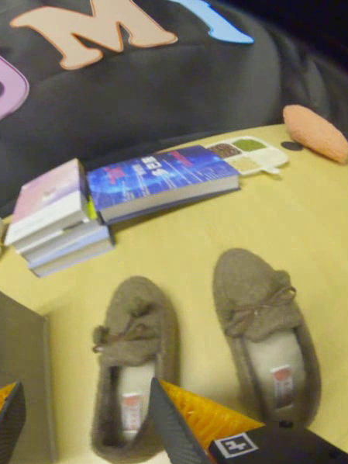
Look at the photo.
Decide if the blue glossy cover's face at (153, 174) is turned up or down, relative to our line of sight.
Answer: up
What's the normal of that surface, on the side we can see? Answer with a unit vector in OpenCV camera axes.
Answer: x=-0.12, y=-0.73, z=-0.67
